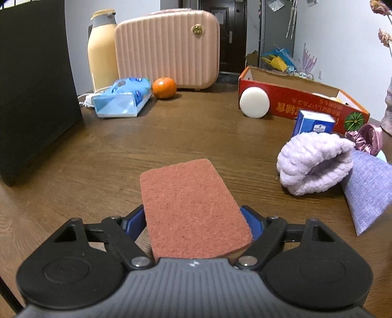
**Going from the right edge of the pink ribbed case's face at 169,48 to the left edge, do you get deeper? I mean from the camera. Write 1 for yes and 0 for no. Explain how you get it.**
Normal (right, down, forward): x=-0.19, y=0.60, z=-0.78
Result: 1

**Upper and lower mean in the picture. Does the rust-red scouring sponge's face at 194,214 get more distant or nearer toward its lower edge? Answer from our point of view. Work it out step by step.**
Normal (right, down, forward): x=-0.01, y=-0.80, z=-0.61
Result: Nearer.

